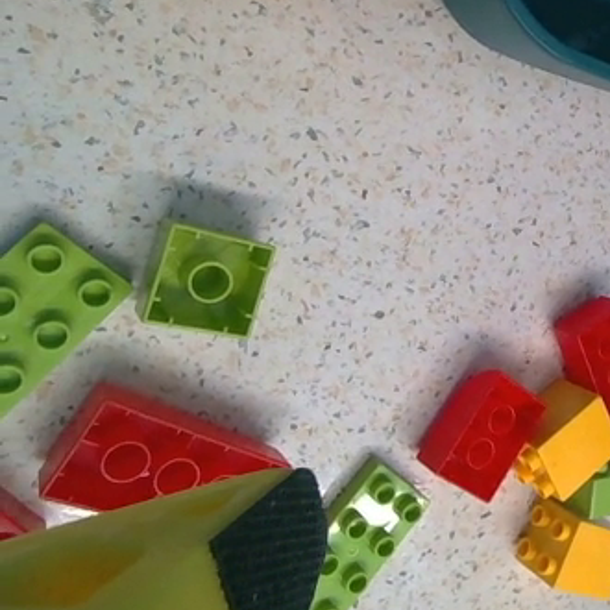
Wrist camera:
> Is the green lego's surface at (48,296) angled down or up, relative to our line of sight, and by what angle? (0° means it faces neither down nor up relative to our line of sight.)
7 deg down
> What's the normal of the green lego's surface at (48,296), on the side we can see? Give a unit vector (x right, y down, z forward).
x=0.25, y=0.14, z=-0.96
